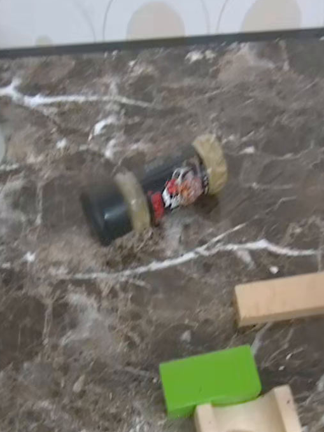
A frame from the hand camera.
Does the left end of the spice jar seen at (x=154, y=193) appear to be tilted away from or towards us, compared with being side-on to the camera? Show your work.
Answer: Ends: left (x=87, y=225); right (x=225, y=159)
Axis, right to left (right, down, forward): x=-0.89, y=0.38, z=-0.24
Result: towards us
